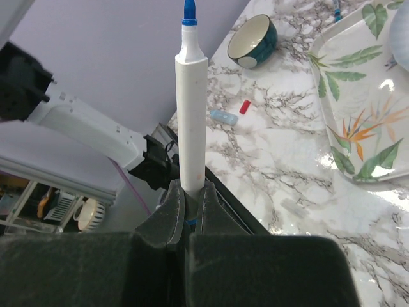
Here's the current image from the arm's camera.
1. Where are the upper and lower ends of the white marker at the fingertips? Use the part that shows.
<190, 0> and <192, 198>
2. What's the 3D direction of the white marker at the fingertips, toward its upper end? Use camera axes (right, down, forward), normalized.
(0.02, -0.83, -0.56)
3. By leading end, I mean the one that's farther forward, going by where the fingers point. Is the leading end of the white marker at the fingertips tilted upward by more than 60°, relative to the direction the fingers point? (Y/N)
Y
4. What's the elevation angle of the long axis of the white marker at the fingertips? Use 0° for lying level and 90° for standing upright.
40°
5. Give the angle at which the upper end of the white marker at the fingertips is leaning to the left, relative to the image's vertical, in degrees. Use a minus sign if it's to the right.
1
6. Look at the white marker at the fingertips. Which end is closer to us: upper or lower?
upper
